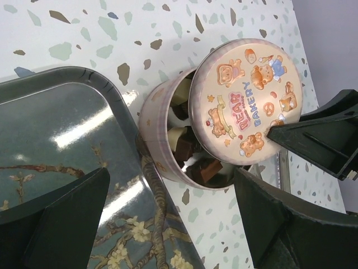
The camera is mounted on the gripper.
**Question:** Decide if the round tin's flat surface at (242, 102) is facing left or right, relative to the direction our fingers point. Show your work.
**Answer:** Normal (right, down, forward): (0.31, 0.14, -0.94)
Fingers: (0.00, -0.74, 0.67)
Result: Right

